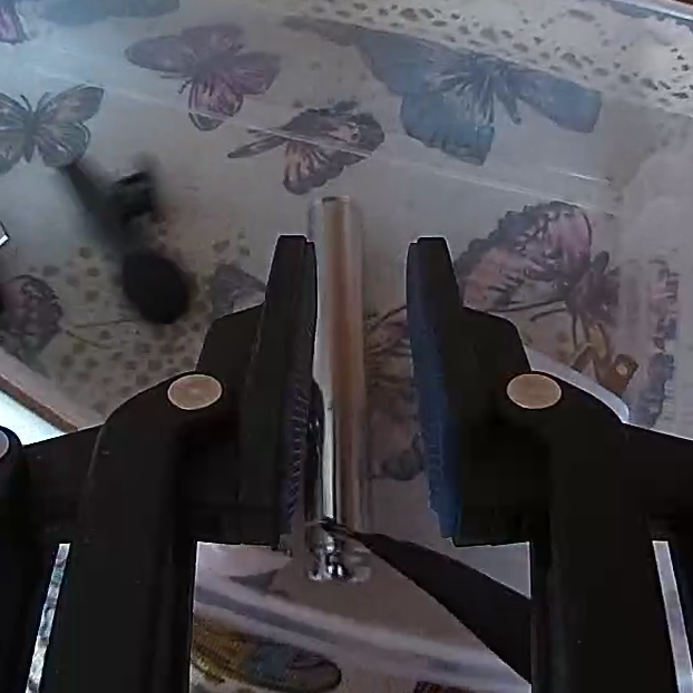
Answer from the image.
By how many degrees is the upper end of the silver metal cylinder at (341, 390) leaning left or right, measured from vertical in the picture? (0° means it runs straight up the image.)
1° left.
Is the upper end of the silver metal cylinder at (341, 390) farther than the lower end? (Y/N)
Y
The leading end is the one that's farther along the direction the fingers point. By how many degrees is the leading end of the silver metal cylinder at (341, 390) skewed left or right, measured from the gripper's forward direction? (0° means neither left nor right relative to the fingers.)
1° left.
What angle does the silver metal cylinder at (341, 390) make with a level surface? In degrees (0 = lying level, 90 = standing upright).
3°.
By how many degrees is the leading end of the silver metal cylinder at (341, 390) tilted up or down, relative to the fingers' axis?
28° up.
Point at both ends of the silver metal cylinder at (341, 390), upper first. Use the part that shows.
(339, 196) and (344, 581)
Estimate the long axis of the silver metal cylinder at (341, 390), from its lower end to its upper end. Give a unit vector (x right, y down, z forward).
(-0.01, -0.90, 0.44)
